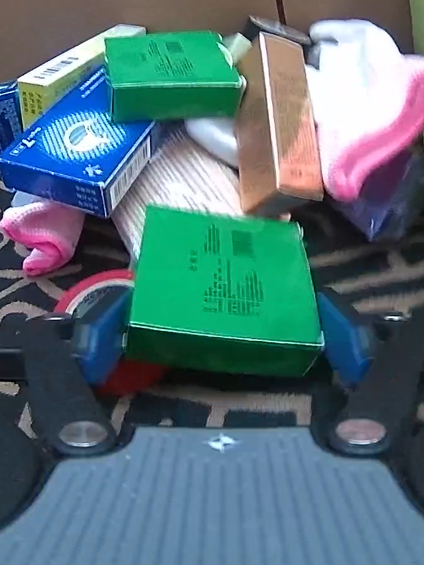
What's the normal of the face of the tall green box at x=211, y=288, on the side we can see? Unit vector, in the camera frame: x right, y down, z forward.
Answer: (0.15, -0.69, -0.71)
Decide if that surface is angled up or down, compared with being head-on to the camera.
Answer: up
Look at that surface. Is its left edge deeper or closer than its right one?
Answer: closer
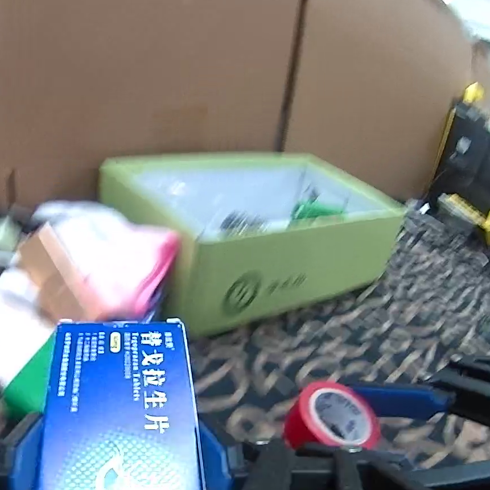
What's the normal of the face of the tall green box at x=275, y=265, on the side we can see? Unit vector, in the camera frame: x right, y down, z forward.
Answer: (0.62, 0.47, -0.63)
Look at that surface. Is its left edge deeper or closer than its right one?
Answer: closer
